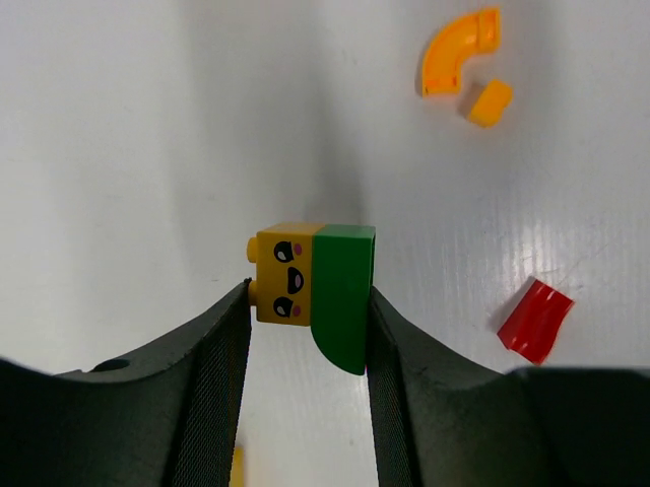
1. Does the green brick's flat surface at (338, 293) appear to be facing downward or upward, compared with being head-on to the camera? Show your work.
Normal (right, down, forward): (-0.13, 0.14, -0.98)
Result: Down.
